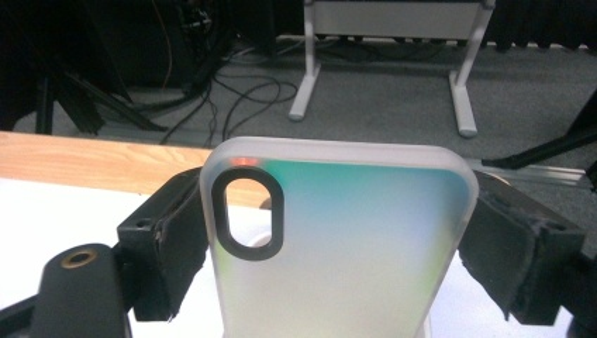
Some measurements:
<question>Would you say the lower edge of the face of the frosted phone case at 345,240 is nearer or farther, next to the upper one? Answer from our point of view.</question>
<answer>farther</answer>
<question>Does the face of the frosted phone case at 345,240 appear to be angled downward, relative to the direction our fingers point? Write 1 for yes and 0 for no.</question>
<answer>1</answer>
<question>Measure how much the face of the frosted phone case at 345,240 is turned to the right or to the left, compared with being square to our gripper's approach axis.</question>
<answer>2° to the left</answer>
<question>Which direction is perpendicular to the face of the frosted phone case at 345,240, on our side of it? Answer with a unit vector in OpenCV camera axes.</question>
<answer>x=-0.03, y=0.46, z=-0.89</answer>
